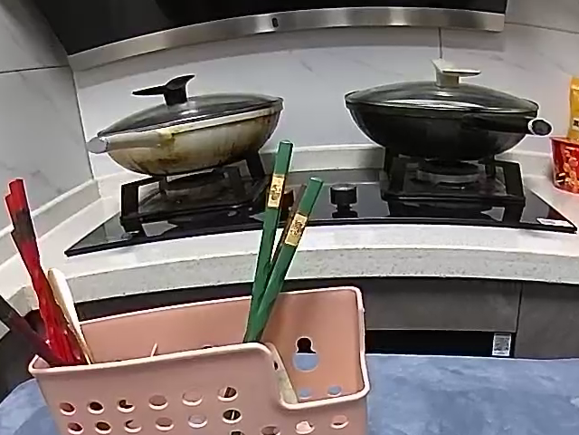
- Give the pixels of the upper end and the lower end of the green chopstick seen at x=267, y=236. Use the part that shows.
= x=285, y=140 and x=251, y=334
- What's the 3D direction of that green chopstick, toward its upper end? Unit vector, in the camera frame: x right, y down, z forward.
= [0.17, -0.99, 0.03]
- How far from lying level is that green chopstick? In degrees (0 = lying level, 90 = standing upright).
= 67°
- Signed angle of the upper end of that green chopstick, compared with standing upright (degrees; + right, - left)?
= 17
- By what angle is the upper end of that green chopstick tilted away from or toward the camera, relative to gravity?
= away by 16°
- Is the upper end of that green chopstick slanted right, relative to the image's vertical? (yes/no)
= yes
